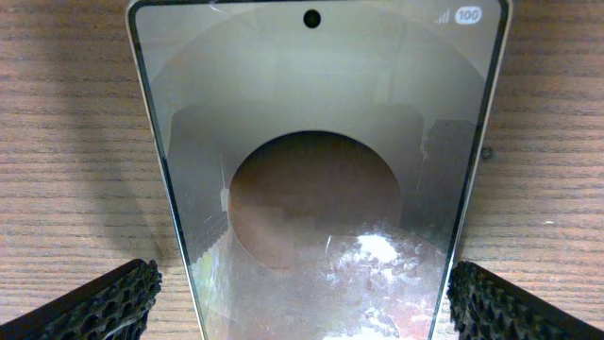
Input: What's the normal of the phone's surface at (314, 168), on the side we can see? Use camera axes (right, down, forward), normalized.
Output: (-0.03, 0.42, -0.91)
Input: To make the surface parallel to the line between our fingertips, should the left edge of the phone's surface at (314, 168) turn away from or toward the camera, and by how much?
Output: Turn it toward the camera by 1 deg.
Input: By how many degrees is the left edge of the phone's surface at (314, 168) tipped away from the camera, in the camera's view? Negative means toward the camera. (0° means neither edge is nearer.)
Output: 0
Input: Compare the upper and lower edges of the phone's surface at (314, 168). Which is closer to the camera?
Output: The upper edge.
